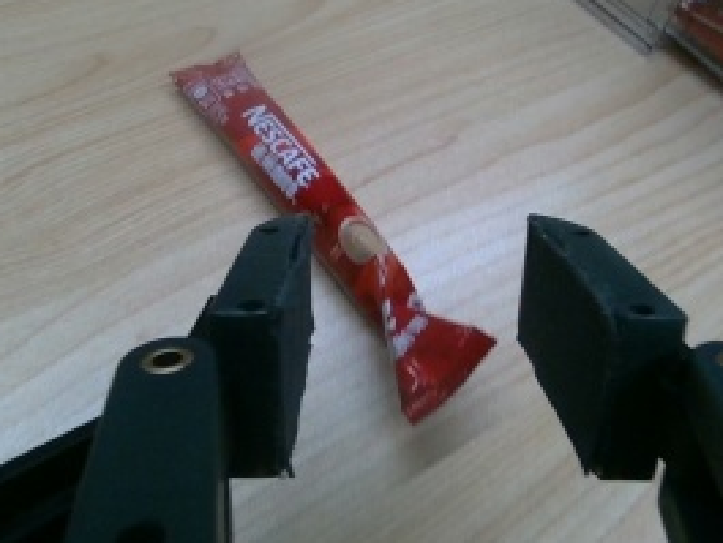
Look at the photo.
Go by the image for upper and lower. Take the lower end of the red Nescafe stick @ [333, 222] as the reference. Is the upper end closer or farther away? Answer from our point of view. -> Farther away
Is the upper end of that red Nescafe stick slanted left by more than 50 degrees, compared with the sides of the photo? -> No
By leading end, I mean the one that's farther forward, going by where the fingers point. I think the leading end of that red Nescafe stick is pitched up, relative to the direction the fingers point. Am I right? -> Yes
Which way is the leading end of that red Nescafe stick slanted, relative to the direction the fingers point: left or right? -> Left
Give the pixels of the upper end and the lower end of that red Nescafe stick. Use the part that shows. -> [202, 52] and [460, 387]
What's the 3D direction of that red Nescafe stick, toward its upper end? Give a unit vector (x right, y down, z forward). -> (-0.55, -0.72, 0.42)
